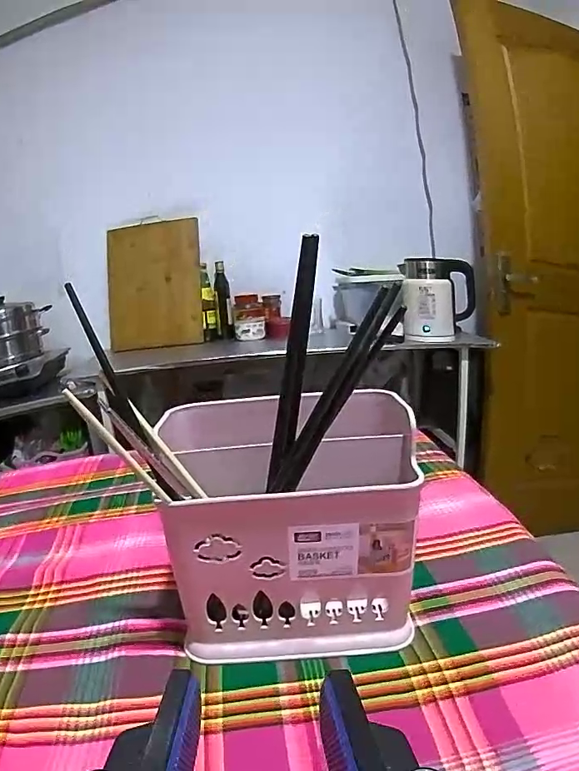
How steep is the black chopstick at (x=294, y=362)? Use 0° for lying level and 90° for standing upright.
78°
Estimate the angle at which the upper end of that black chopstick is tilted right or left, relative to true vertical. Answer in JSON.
{"direction": "right", "degrees": 12}
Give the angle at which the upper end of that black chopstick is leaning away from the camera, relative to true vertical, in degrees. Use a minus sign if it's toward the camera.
1
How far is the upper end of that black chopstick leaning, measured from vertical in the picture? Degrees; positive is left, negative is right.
-8
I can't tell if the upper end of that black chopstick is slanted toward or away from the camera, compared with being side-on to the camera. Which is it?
toward
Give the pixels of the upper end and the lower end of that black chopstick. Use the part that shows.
(x=312, y=234) and (x=276, y=492)
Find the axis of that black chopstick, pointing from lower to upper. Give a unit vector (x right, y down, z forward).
[0.14, -0.97, -0.21]
